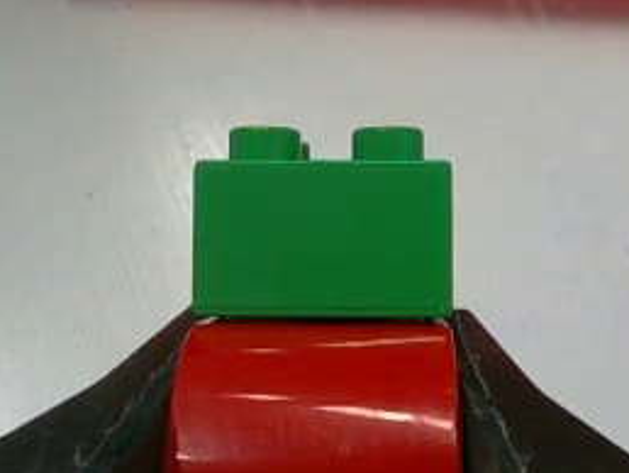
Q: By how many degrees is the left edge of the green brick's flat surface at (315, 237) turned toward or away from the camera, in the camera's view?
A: away by 3 deg
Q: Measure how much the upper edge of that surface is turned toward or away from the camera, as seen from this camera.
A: away by 1 deg
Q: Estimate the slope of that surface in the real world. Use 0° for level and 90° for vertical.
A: 23 deg
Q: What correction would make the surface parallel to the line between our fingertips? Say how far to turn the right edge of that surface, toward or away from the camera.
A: 0 deg
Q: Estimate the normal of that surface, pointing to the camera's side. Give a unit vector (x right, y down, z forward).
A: [-0.06, -0.02, -1.00]
